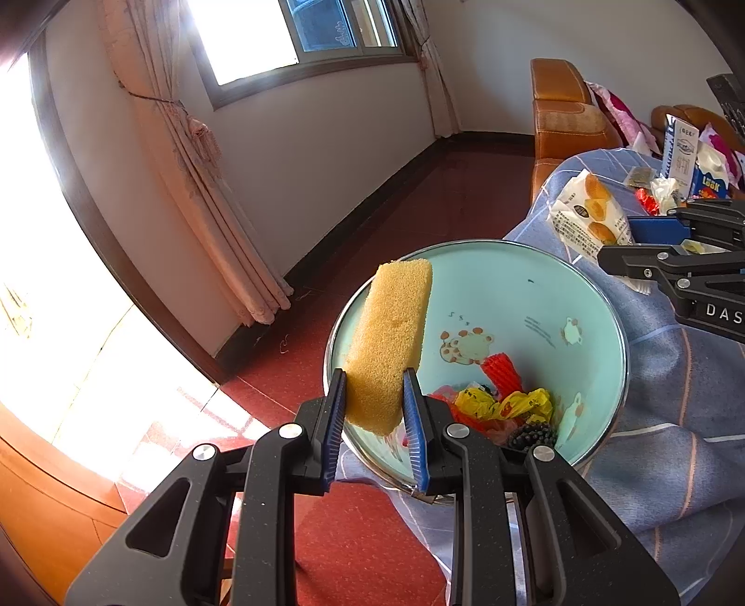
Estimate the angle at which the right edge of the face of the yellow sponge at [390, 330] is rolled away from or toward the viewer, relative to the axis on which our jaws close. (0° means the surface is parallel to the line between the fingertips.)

11 degrees toward the viewer

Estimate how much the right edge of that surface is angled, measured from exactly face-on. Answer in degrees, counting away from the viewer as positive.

-8

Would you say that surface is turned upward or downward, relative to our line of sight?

Upward

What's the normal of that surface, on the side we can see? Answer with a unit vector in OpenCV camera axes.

(-0.17, -0.53, -0.83)

